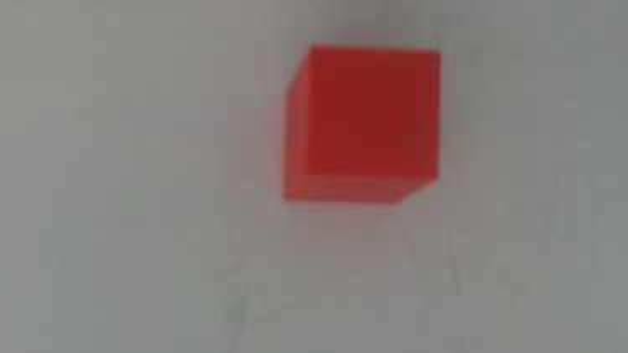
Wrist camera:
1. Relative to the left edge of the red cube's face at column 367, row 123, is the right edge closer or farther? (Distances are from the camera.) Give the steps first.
Normal (right, down, forward): x=0.18, y=-0.19, z=-0.96
Result: farther
